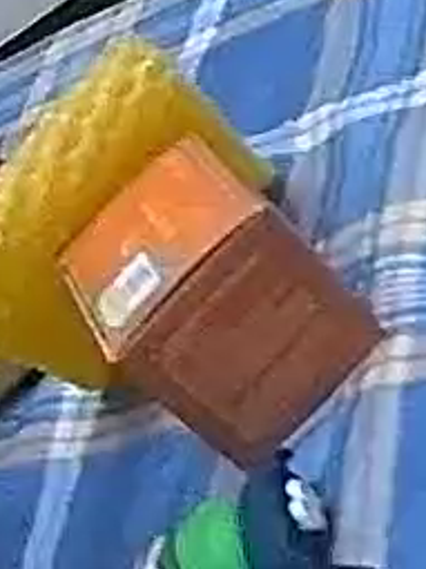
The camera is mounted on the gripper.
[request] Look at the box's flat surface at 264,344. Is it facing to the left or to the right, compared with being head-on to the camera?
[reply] right
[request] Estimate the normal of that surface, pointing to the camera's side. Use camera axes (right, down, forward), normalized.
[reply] [0.42, 0.43, -0.80]
